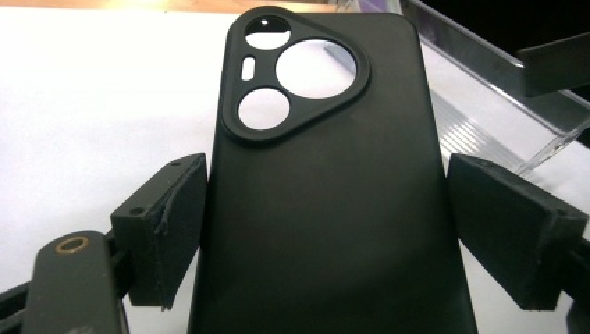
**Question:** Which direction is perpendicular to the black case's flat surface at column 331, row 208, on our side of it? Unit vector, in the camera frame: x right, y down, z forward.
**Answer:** (0.05, -0.34, -0.94)

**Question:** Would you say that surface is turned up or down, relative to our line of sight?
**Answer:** Up.

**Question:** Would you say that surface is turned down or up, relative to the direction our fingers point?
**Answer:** Up.

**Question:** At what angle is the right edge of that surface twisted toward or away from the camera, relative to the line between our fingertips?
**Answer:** Away by 3°.

